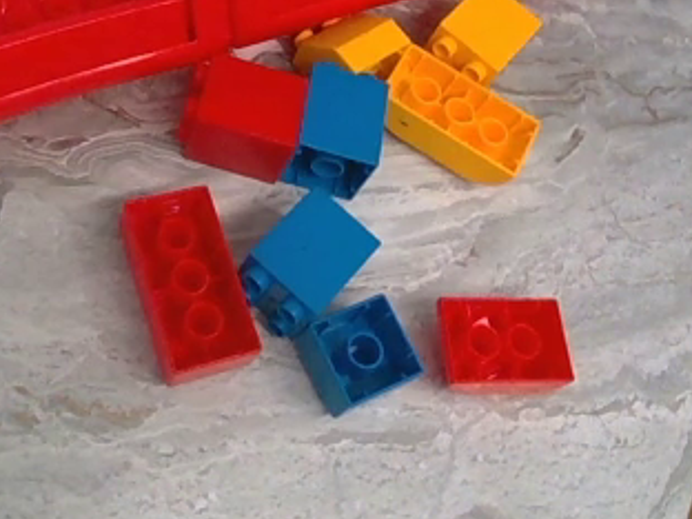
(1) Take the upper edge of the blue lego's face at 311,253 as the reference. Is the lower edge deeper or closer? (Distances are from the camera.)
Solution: closer
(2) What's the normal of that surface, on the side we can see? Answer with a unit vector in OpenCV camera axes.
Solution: [0.32, -0.35, -0.88]
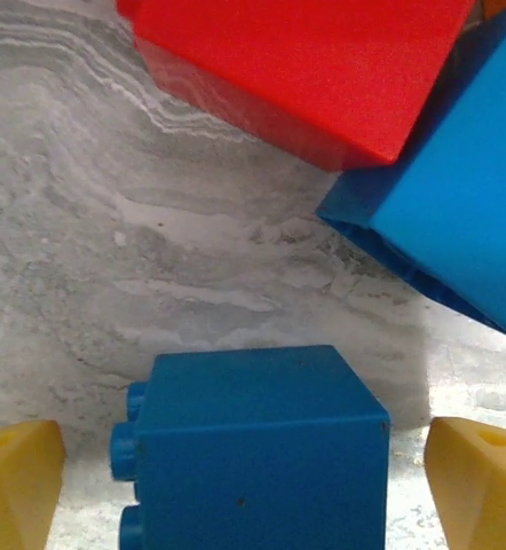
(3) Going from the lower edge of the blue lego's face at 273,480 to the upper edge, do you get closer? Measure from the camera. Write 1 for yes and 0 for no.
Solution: 1
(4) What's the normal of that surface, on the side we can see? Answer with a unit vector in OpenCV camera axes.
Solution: [0.08, 0.16, -0.98]
